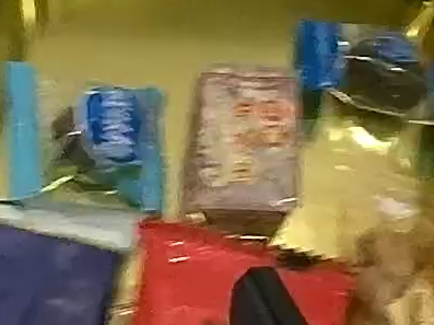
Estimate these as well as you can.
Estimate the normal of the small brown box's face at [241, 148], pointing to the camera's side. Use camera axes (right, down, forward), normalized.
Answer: (0.06, -0.44, -0.89)
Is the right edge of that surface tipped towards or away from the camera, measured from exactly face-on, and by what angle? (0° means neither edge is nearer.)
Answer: away from the camera by 6°
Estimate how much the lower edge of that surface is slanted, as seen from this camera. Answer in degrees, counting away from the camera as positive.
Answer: -28
